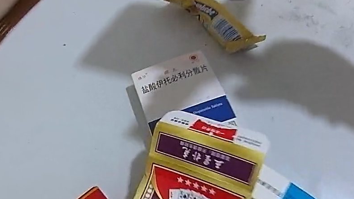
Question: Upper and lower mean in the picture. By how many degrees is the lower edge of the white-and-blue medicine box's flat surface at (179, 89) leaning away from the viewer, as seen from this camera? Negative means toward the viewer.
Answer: -33

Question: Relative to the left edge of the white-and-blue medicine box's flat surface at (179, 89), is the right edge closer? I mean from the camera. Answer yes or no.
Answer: Yes.

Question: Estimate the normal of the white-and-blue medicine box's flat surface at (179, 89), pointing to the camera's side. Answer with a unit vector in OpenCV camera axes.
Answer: x=-0.17, y=-0.51, z=-0.84

